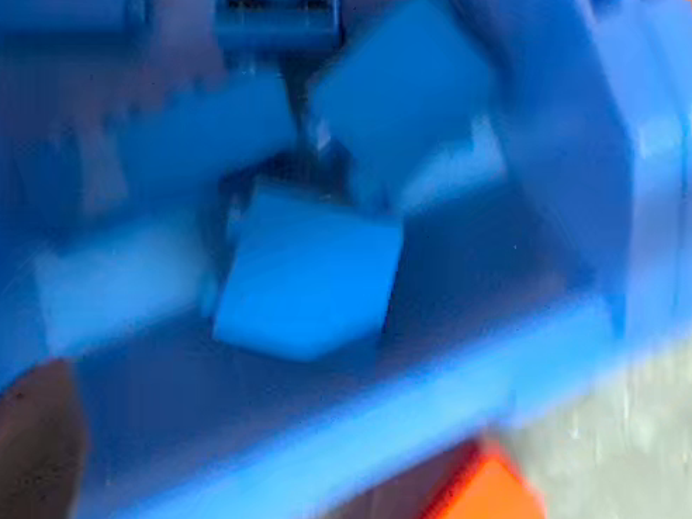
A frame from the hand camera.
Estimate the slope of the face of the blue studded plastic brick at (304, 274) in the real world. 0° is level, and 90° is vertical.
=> 2 degrees
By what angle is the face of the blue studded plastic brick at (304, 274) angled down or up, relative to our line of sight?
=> 5 degrees up
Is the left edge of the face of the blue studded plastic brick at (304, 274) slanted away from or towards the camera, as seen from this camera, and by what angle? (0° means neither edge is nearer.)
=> 2 degrees away from the camera
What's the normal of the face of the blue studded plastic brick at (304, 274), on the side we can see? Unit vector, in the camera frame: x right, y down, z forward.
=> [0.00, -0.10, -1.00]
